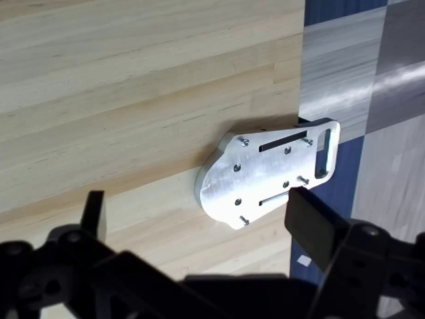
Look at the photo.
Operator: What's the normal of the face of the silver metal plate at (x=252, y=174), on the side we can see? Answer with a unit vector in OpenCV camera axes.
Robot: (0.47, 0.36, -0.80)
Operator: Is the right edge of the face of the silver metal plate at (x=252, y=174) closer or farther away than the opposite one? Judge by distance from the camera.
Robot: farther away
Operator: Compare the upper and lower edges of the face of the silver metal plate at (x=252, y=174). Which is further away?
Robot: lower
